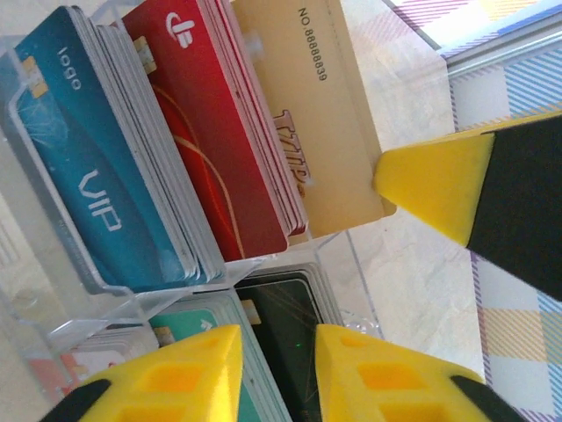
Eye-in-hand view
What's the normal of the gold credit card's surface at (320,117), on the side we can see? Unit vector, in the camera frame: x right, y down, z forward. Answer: (0.06, 0.16, -0.98)
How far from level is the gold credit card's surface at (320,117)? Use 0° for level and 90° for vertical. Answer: 46 degrees.
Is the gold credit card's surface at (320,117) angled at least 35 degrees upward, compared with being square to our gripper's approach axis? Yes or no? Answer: No.
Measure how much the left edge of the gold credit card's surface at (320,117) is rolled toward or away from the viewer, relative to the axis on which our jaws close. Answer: 2 degrees toward the viewer.
